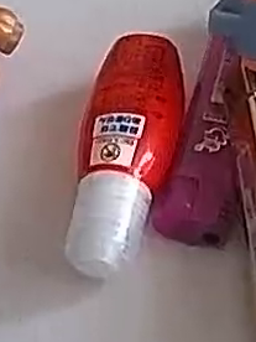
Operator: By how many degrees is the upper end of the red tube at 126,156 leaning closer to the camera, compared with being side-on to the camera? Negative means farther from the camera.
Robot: -33
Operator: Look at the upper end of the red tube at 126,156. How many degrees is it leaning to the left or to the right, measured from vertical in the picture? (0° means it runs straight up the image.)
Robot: right by 14°
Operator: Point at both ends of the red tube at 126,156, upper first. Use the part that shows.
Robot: 156,34 and 95,278
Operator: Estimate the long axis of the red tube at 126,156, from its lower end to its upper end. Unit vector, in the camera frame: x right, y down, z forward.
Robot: [0.20, -0.83, 0.52]
